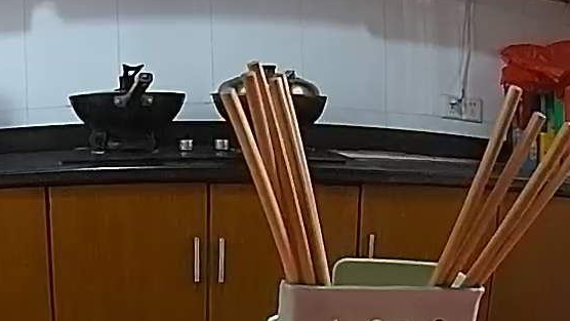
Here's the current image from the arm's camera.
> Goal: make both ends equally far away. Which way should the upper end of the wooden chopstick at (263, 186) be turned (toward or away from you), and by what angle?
Turn it 28° away from me.
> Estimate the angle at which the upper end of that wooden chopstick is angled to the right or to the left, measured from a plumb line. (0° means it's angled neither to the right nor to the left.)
20° left.
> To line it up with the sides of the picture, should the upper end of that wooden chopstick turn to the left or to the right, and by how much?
Turn it 19° right.
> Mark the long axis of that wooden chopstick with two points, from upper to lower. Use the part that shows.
(228, 90) and (296, 283)
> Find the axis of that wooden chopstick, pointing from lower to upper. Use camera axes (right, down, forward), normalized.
(-0.27, -0.86, -0.43)
